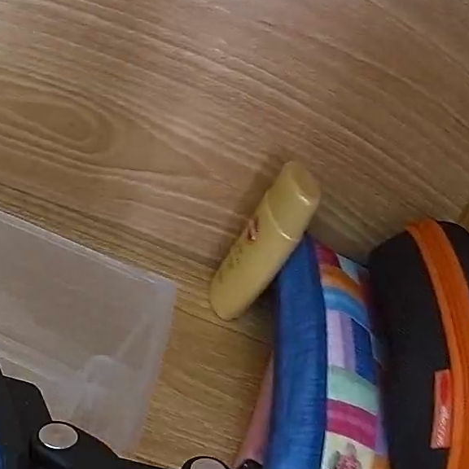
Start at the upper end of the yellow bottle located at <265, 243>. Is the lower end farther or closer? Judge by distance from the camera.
farther
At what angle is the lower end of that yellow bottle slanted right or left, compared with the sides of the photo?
33 degrees left
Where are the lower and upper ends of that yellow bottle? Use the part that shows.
<216, 313> and <308, 170>
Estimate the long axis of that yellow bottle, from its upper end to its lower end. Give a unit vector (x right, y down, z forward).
(-0.47, 0.71, 0.52)
